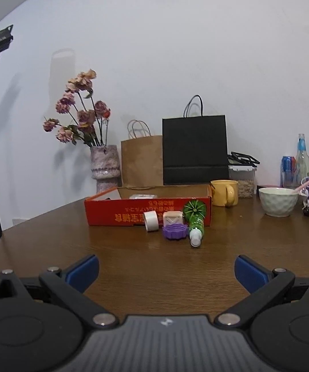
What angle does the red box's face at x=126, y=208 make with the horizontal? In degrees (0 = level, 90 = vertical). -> 88°
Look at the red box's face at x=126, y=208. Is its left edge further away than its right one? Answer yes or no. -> yes
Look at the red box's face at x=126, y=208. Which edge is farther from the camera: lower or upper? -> the lower edge
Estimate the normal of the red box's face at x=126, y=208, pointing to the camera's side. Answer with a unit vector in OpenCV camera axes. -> (-0.21, 0.17, -0.96)
